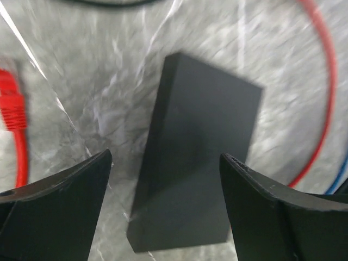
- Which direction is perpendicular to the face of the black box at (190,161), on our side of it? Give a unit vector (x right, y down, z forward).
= [0.49, 0.14, -0.86]
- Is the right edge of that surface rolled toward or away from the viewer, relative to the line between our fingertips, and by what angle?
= Away from the viewer by 30 degrees
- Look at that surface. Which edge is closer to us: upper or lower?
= The upper edge
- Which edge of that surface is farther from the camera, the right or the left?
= The right edge
